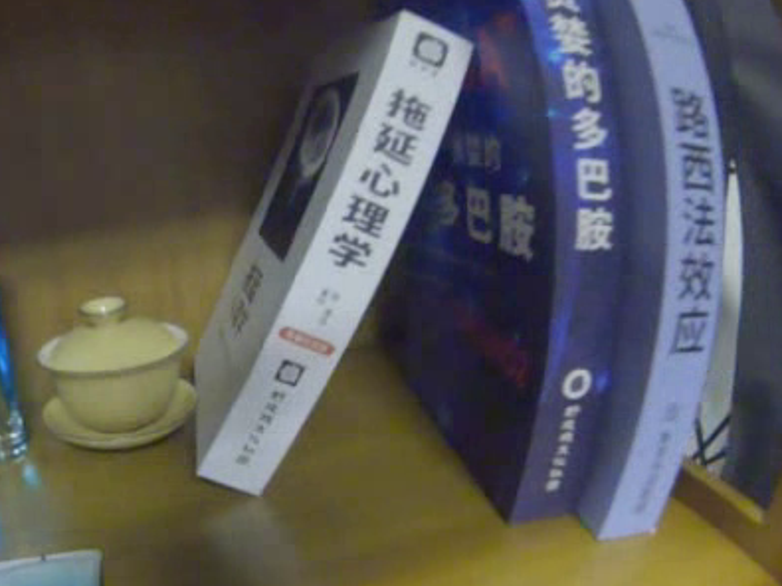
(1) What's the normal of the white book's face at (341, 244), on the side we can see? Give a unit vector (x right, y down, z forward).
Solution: [0.23, 0.24, -0.94]
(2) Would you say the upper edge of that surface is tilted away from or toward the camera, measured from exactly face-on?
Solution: toward
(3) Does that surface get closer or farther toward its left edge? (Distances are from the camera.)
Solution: closer
